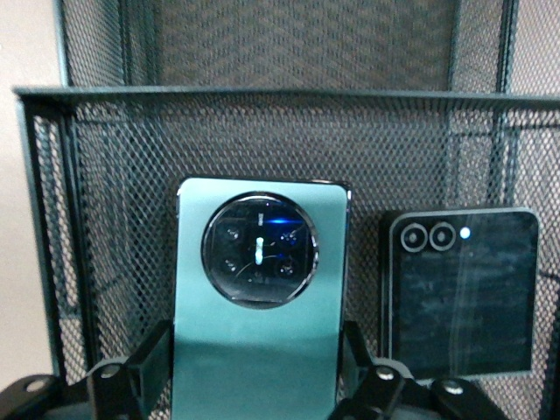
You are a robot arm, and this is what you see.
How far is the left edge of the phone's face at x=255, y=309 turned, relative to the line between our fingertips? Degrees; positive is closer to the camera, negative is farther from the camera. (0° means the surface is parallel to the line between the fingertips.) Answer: -1
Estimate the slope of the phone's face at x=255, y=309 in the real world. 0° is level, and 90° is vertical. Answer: 8°
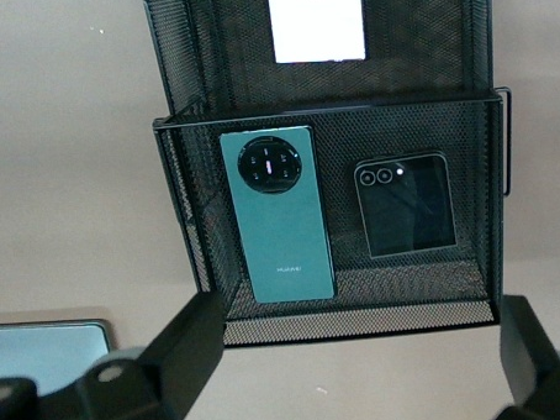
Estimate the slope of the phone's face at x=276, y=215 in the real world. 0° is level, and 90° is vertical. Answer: 4°
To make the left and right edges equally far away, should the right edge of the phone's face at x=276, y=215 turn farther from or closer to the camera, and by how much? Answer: turn it farther from the camera by 10°
